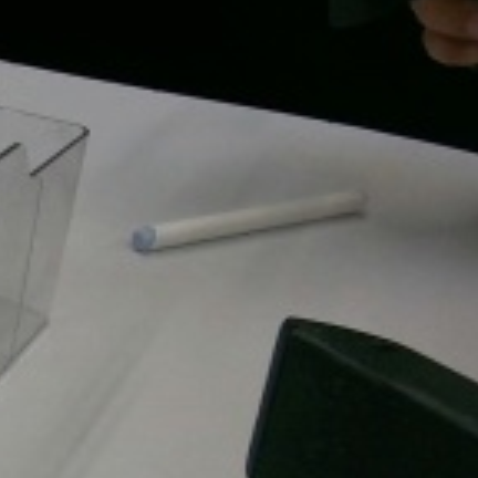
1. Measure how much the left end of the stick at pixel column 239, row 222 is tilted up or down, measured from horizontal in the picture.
10° down
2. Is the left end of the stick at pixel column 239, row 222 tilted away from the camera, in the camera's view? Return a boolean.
False
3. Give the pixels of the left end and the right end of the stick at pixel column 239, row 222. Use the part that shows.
column 130, row 242 and column 364, row 200
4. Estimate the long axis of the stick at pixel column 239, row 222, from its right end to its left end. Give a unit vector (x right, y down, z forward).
(-0.71, 0.12, -0.69)
